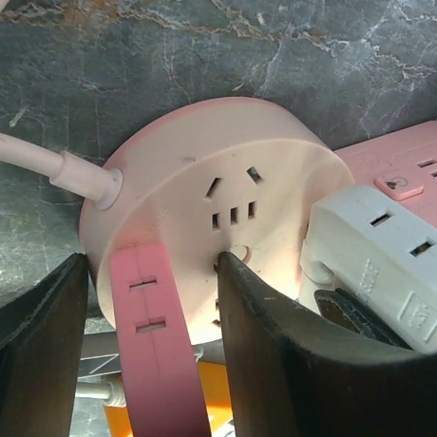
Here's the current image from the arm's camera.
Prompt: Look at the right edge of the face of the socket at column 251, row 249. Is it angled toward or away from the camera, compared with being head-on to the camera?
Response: away

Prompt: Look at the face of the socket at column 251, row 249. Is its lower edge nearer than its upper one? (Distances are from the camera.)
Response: nope

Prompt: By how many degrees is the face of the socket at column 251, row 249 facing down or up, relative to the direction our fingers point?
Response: up by 12 degrees

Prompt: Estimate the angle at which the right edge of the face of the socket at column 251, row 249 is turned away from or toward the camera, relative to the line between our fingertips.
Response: away by 18 degrees

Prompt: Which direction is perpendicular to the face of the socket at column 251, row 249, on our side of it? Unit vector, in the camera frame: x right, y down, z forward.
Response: [0.43, 0.60, -0.68]

